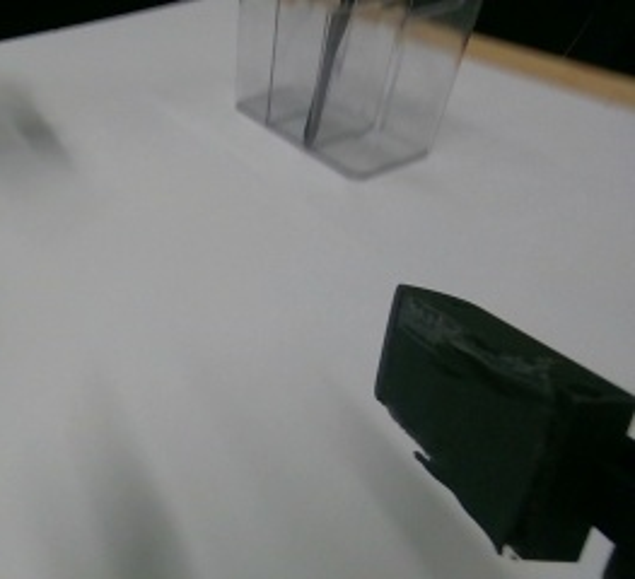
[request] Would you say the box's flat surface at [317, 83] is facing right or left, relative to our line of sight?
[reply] left
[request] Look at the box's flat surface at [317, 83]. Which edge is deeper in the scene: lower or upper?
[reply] lower
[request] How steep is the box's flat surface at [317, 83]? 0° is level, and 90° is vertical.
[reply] 89°
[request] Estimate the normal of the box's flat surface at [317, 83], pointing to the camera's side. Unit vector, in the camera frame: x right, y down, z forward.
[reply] x=-0.75, y=0.34, z=-0.56
